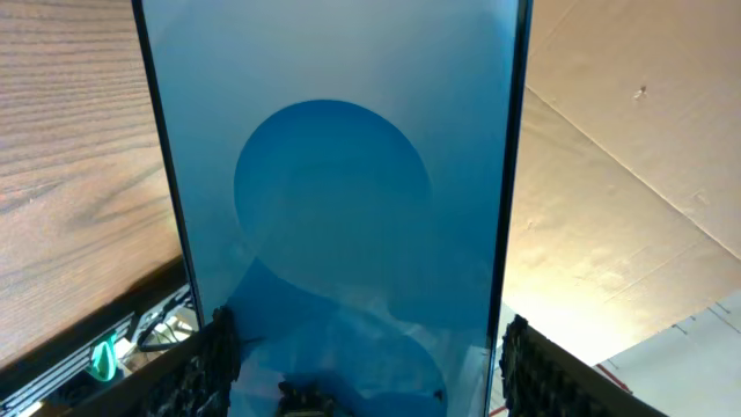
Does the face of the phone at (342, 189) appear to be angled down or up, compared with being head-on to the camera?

Down.

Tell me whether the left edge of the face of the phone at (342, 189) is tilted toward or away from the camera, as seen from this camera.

Away from the camera.

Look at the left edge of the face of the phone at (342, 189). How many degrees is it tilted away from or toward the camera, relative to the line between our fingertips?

Away from the camera by 5°.

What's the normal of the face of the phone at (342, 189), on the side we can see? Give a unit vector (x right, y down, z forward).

[-0.10, 0.31, -0.94]

